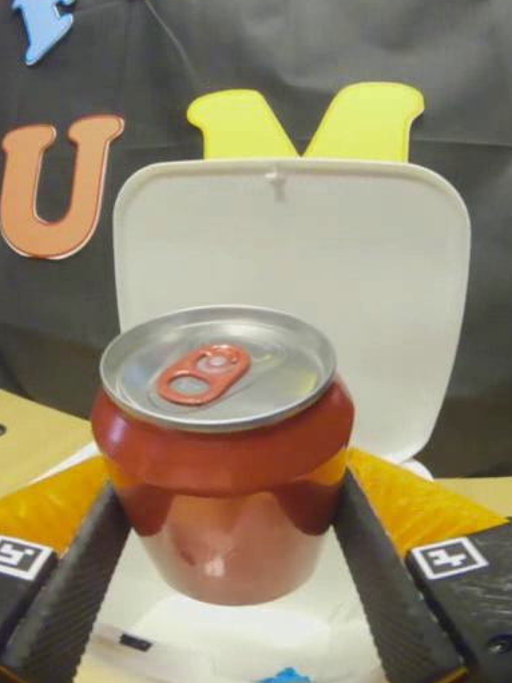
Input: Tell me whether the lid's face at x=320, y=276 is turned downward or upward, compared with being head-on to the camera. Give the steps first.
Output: Normal (right, down, forward): (-0.29, 0.35, -0.89)
Result: Down.
